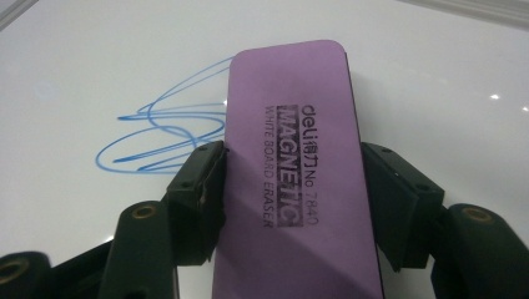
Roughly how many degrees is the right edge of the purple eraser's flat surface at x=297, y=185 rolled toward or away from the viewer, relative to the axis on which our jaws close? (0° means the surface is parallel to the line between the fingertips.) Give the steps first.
Normal (right, down, forward): (-0.15, -0.34, -0.93)
Line between the fingertips: (1.00, 0.01, 0.01)
Result: toward the viewer by 9 degrees
